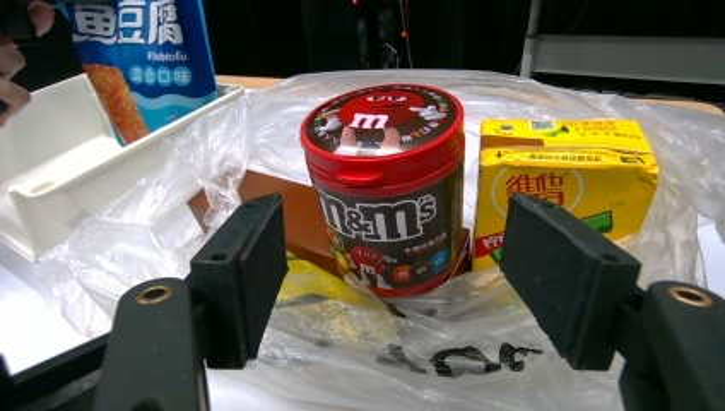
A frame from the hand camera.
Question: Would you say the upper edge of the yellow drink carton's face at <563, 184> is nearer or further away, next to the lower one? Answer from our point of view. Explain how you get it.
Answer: Normal (right, down, forward): x=-0.29, y=0.59, z=-0.76
Result: Nearer.

